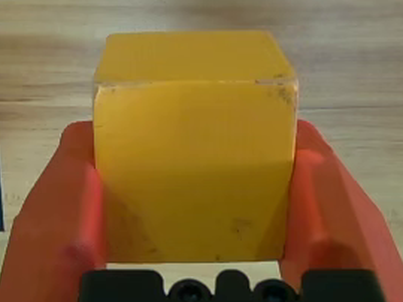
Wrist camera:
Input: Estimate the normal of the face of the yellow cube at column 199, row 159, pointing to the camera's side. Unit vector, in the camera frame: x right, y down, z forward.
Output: x=0.05, y=0.43, z=-0.90
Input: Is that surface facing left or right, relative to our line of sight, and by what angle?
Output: 3 degrees right
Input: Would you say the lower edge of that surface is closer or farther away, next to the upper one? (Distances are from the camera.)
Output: Farther away
